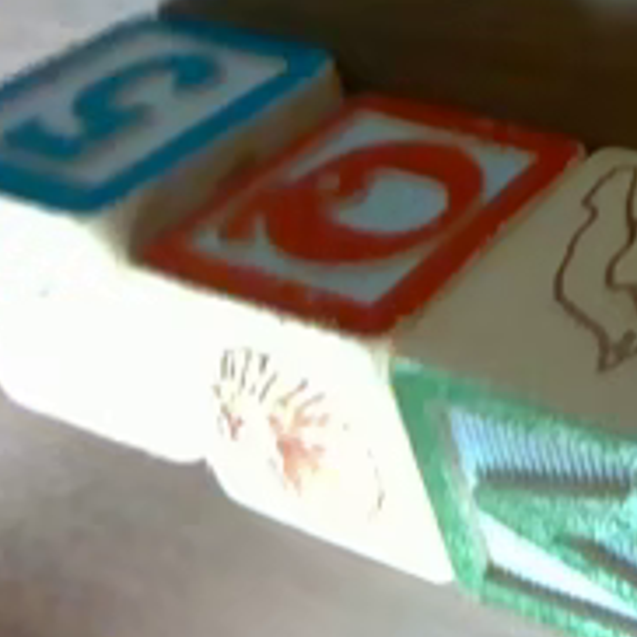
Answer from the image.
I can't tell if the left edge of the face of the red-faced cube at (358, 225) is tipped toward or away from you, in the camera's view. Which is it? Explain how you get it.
Normal (right, down, forward): (-0.27, -0.72, -0.63)
Result: away
